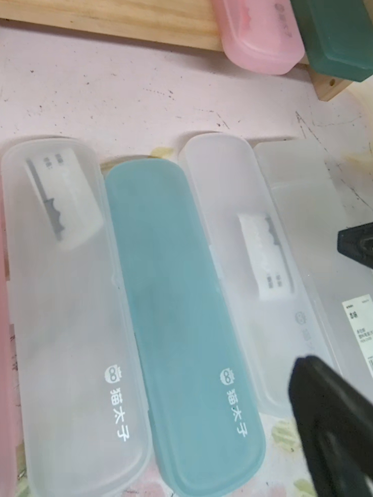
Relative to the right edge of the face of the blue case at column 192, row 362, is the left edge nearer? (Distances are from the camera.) yes
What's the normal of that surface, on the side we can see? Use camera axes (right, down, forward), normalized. [0.44, -0.29, -0.85]
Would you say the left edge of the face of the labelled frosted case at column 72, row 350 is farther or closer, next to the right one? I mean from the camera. closer
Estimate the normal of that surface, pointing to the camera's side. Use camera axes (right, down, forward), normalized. [0.52, -0.29, -0.81]
